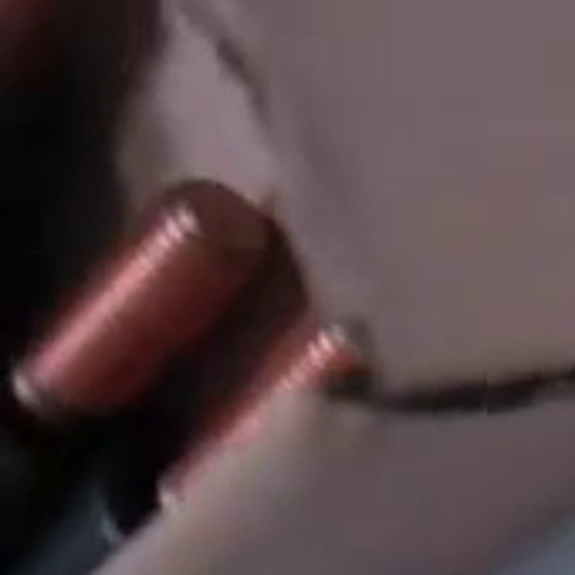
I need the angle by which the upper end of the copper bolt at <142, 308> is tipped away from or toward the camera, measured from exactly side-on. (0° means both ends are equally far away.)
Toward by 38°
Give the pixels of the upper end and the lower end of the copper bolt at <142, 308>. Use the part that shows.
<246, 201> and <36, 418>
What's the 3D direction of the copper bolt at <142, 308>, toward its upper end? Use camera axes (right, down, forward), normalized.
(0.58, -0.59, -0.57)
